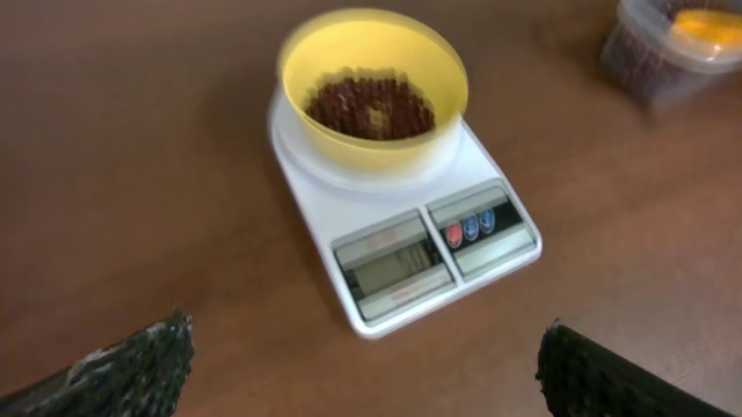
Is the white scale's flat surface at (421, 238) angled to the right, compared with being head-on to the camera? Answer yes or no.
yes

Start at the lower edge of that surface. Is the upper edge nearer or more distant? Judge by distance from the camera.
more distant

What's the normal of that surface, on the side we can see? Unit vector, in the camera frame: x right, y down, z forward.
[0.16, -0.40, -0.90]

